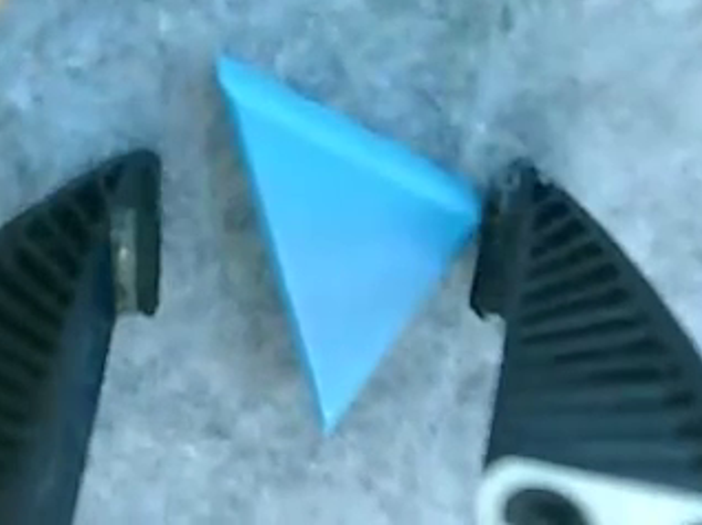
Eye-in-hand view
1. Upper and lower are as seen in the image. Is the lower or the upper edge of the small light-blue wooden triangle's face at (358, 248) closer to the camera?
The upper edge.
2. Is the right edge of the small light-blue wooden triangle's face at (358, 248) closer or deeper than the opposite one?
Deeper.
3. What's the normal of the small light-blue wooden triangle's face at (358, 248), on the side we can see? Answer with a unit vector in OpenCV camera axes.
(0.14, 0.26, -0.96)
